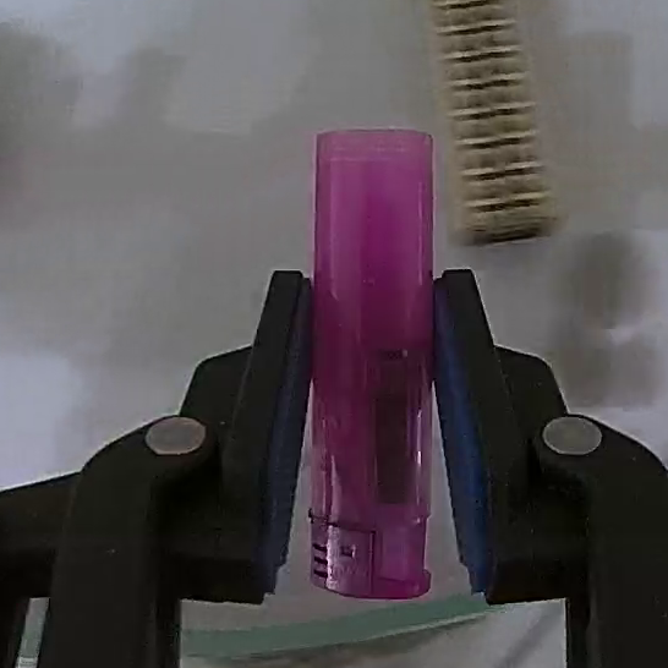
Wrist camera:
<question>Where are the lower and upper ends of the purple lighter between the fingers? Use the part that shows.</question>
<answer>(x=369, y=600) and (x=375, y=130)</answer>
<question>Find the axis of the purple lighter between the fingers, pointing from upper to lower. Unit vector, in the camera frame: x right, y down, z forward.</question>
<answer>[-0.01, 0.99, 0.16]</answer>
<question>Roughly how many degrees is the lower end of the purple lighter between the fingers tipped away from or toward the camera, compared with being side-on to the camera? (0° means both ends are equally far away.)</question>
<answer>13° away from the camera.</answer>
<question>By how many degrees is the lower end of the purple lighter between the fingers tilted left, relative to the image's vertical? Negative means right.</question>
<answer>1</answer>
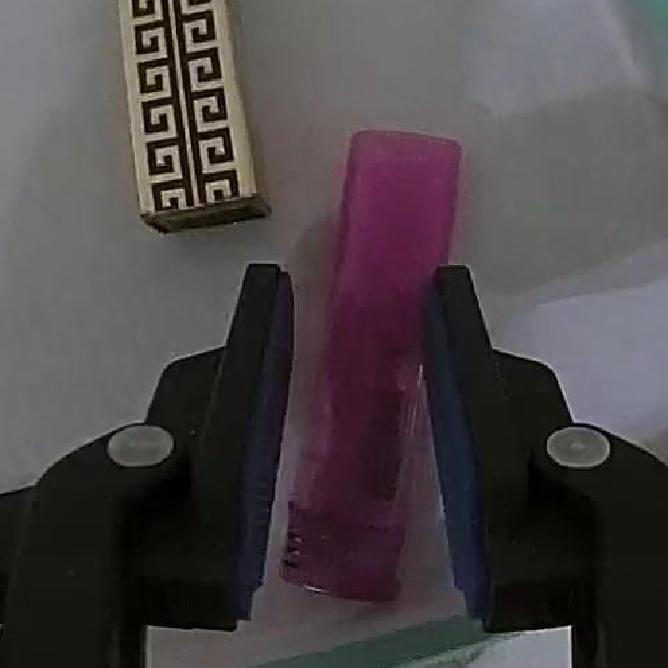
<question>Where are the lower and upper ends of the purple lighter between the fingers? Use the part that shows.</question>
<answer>(x=334, y=596) and (x=403, y=133)</answer>
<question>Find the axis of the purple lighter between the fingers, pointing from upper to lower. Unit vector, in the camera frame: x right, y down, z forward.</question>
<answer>[-0.15, 0.99, -0.01]</answer>
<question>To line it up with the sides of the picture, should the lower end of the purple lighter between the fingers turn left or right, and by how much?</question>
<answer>Turn it 9° right.</answer>
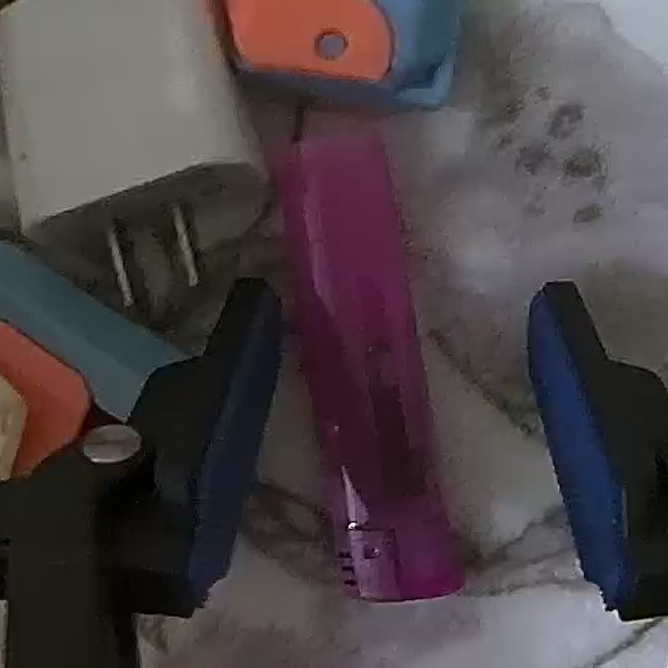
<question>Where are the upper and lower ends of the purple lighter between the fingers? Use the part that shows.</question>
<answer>(x=329, y=131) and (x=405, y=603)</answer>
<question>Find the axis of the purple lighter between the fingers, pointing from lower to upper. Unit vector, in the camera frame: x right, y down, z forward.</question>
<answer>[-0.15, -0.99, -0.02]</answer>
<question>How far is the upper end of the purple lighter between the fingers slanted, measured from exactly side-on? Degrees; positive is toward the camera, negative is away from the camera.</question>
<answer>4</answer>
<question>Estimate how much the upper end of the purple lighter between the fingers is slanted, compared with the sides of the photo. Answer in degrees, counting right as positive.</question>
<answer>-9</answer>
